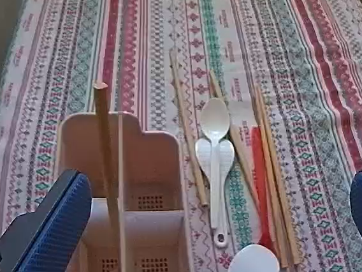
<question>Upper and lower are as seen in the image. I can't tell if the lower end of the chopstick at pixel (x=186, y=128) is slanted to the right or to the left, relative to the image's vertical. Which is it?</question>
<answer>right</answer>
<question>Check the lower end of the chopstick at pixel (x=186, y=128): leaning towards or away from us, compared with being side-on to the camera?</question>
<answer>towards</answer>
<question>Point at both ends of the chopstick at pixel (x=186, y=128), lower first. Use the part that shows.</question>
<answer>(x=205, y=207) and (x=169, y=49)</answer>
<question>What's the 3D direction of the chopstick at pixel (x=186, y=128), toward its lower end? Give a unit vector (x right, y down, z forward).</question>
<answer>[0.17, 0.81, -0.56]</answer>
